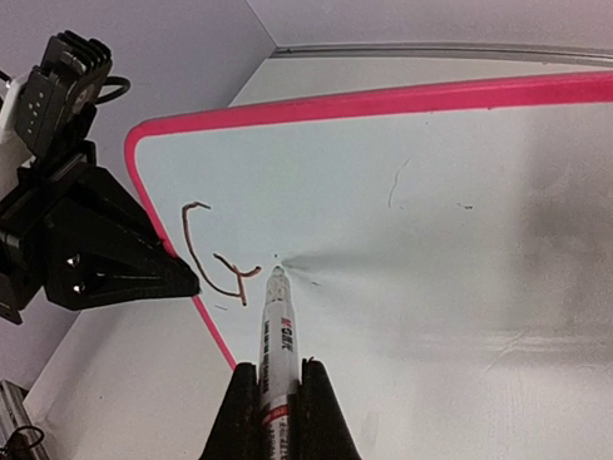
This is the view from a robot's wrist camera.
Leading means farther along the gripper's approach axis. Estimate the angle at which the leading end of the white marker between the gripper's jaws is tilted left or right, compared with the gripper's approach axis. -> 1 deg right.
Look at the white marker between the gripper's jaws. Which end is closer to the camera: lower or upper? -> Lower.
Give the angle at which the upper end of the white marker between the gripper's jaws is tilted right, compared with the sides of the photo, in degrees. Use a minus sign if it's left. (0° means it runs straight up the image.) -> 2
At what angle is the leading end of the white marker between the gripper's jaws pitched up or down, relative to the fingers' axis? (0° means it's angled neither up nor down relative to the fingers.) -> 17 deg down.
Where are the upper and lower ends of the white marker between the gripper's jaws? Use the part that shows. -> [282, 267] and [276, 459]
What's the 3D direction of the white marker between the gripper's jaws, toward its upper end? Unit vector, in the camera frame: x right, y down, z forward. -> x=-0.04, y=-0.32, z=0.95
